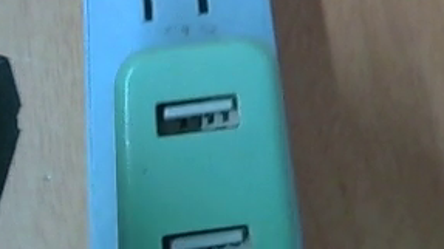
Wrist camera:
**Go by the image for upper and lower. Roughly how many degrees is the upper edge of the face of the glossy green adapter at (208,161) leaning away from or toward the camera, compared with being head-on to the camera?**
5° toward

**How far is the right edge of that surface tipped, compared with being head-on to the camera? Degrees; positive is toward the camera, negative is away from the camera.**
5

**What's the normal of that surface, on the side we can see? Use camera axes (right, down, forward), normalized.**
[-0.07, 0.03, -1.00]

